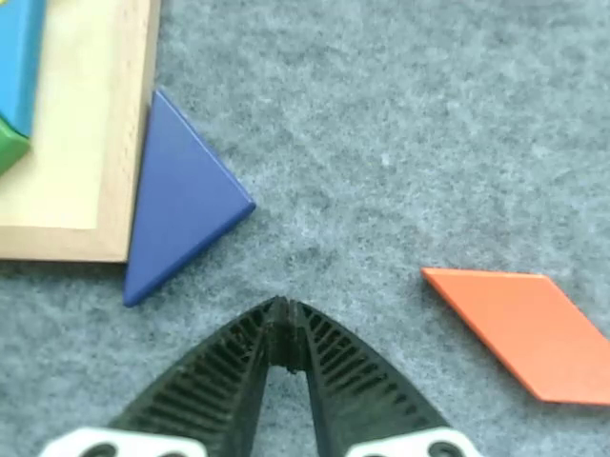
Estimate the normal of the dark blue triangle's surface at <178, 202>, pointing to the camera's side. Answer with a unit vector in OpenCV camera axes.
(-0.02, -0.15, -0.99)
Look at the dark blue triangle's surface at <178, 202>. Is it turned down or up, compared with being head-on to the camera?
Up
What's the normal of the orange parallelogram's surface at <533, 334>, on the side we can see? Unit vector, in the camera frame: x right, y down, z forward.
(-0.03, -0.09, -1.00)
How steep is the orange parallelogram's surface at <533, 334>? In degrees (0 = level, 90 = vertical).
3 degrees
